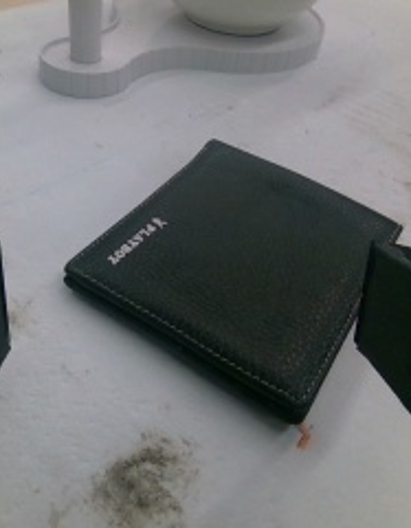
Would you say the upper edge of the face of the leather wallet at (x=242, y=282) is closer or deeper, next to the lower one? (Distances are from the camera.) Deeper
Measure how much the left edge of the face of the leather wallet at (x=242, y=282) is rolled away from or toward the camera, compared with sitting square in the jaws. Toward by 4 degrees
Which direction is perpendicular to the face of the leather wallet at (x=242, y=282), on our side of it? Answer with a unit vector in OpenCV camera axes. x=0.17, y=-0.68, z=-0.72
